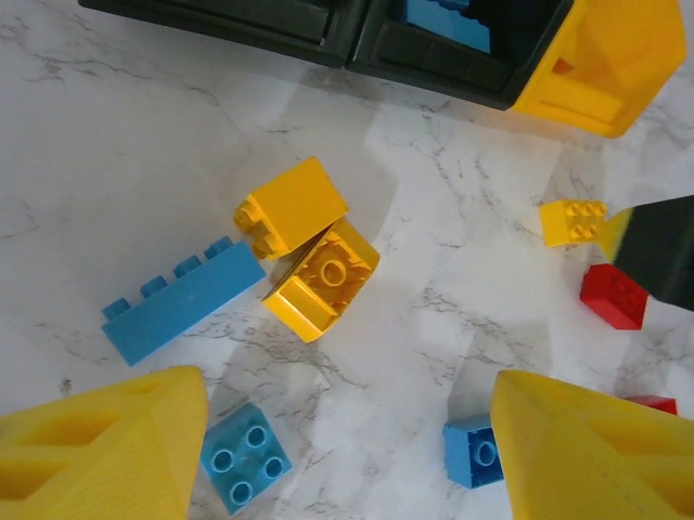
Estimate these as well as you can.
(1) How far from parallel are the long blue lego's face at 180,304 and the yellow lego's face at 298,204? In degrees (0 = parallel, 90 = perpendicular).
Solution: 1 deg.
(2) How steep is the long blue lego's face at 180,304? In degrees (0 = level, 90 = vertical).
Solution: 0 deg.
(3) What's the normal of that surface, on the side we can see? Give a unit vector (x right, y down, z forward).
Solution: x=0.45, y=-0.14, z=-0.88
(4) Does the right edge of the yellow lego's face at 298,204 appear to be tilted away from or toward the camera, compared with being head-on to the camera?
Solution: Away from the camera.
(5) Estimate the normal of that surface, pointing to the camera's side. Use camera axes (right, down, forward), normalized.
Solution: x=0.45, y=-0.13, z=-0.89
